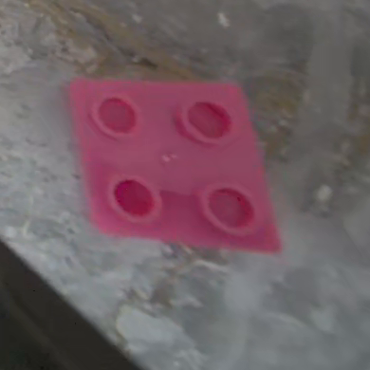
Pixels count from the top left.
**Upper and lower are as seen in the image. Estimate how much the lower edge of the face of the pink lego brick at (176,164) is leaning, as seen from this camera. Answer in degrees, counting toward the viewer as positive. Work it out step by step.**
Normal (right, down, forward): (0.18, -0.01, -0.98)
Result: 2

